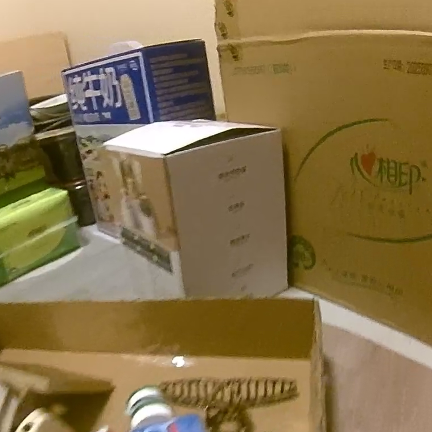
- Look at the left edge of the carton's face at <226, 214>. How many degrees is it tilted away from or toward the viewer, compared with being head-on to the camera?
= toward by 39 degrees
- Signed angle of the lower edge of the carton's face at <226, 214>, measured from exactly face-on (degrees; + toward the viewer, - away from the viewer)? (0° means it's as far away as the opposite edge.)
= -16
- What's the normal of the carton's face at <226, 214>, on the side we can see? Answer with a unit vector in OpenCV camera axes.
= [0.60, 0.21, -0.77]
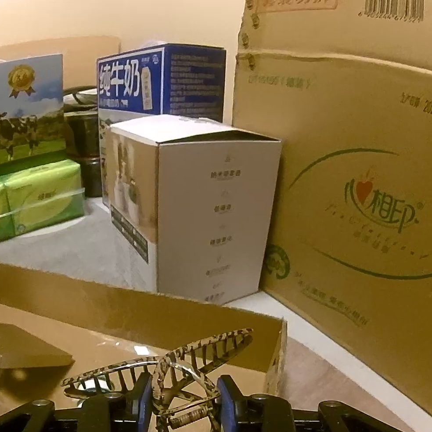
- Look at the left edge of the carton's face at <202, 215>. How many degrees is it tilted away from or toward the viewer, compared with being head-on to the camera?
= toward by 34 degrees
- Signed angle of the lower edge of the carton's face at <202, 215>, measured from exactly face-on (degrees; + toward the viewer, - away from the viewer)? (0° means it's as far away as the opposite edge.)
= -24
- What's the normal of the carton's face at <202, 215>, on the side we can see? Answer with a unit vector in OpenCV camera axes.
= [0.55, 0.35, -0.76]
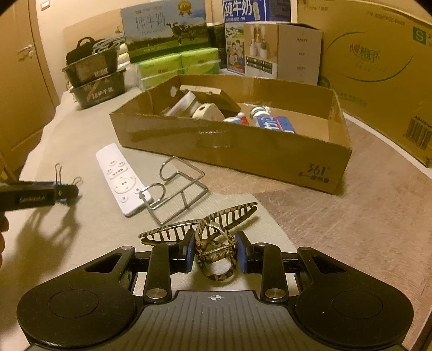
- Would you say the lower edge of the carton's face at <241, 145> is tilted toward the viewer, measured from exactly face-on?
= no
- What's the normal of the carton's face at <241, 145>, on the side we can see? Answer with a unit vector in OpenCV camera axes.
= [-0.39, 0.65, -0.65]
